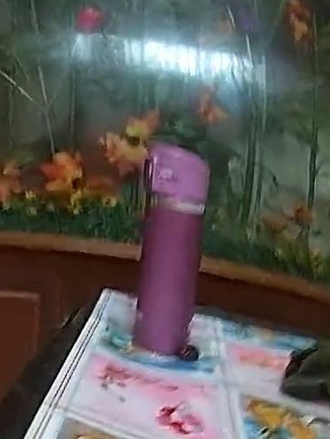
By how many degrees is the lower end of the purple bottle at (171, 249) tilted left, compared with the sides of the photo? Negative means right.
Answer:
5
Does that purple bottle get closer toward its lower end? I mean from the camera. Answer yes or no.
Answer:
no
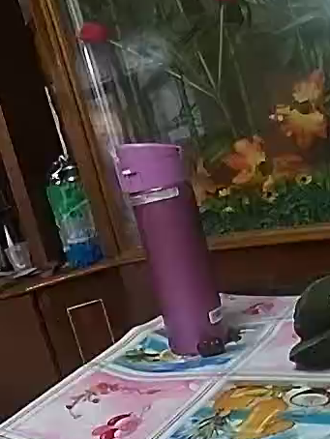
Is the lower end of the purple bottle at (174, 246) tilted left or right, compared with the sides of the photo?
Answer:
right
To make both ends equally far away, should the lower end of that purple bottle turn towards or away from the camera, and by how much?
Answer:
turn it 8 deg towards the camera
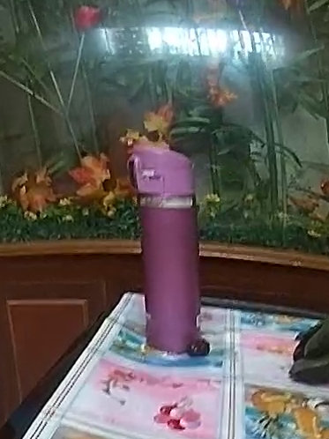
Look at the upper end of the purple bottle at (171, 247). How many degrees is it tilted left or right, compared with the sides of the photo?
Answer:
5 deg left
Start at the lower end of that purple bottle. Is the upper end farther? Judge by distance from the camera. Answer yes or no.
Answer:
no
